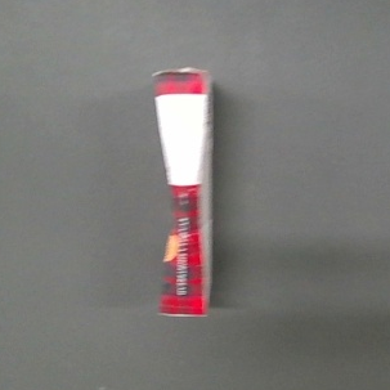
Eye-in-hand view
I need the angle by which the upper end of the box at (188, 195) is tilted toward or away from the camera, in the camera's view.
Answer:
Toward by 8°
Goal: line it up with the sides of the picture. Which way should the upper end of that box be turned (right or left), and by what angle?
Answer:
Turn it right by 2°
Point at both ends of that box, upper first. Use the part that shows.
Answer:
(184, 68) and (193, 316)
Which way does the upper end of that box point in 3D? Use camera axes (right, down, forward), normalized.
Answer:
x=-0.03, y=-0.99, z=-0.12
